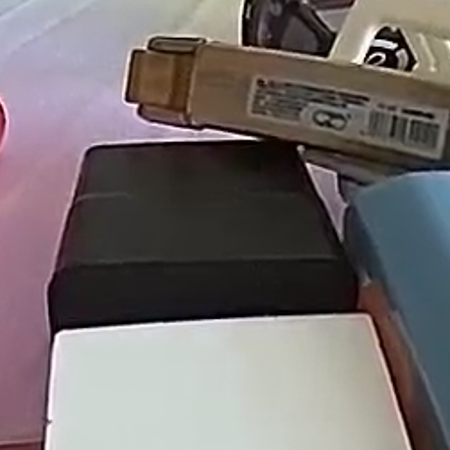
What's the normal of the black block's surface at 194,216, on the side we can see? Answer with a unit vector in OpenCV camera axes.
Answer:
(-0.01, -0.91, -0.41)
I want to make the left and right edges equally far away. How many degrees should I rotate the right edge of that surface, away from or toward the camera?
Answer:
Turn it 3 deg away from the camera.
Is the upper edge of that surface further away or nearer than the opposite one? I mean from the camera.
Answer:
Further away.
